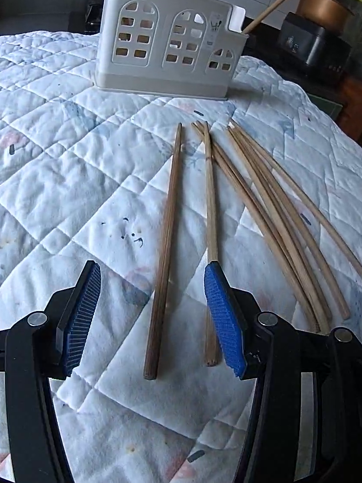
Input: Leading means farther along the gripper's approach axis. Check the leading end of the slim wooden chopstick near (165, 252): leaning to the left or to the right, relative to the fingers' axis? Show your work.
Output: Ends: upper (179, 123); lower (148, 379)
Axis, lower to upper (right, down, forward): (0.06, -0.81, 0.58)
Fingers: (-0.11, -0.41, 0.91)
Result: To the right
